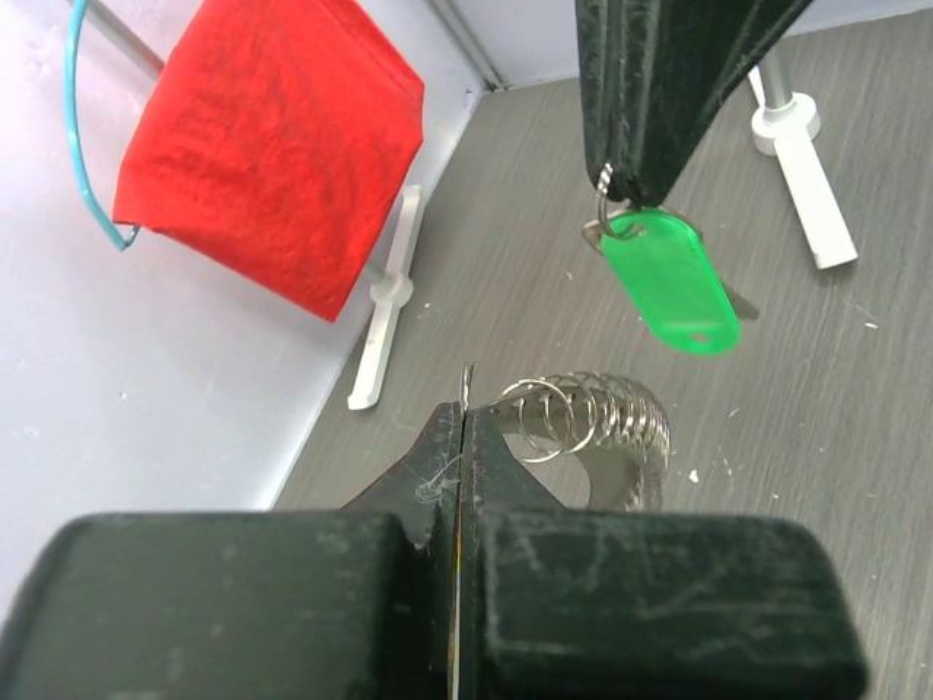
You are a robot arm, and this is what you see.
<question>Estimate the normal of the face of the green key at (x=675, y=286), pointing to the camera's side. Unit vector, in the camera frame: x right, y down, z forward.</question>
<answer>x=-0.46, y=0.77, z=-0.44</answer>
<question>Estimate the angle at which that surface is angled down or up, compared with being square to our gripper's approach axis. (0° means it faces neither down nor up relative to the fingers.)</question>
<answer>Down by 10°</answer>
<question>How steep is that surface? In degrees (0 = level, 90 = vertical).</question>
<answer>77°</answer>
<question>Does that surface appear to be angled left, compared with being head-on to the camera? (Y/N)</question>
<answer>Y</answer>
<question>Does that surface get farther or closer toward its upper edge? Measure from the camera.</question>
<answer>Closer</answer>
